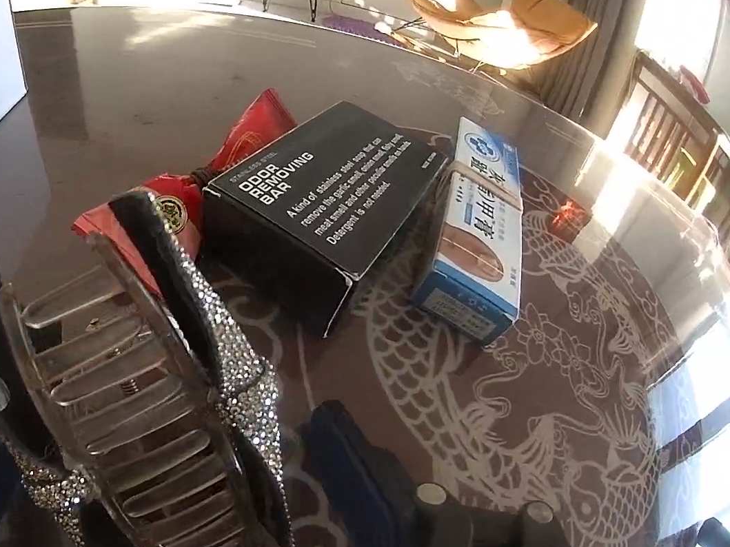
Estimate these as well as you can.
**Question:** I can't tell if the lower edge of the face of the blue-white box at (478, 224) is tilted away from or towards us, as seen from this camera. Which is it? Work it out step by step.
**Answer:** Normal (right, down, forward): [0.34, -0.61, -0.71]
Result: Towards us.

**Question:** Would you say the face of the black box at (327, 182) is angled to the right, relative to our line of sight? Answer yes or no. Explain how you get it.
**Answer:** Normal (right, down, forward): [0.33, -0.64, -0.70]
Result: Yes.

